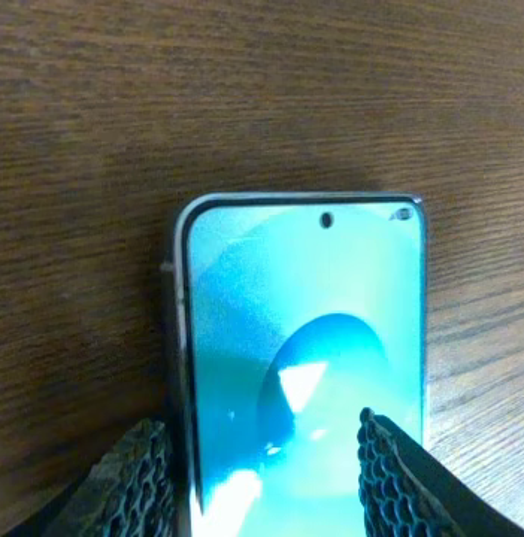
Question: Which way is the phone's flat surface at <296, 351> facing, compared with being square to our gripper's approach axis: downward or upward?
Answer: up

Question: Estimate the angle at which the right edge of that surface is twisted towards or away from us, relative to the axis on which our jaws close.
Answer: away by 33 degrees

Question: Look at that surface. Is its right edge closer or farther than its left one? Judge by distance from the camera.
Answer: farther

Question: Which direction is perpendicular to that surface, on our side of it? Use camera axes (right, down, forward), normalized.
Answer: [0.53, 0.02, -0.85]

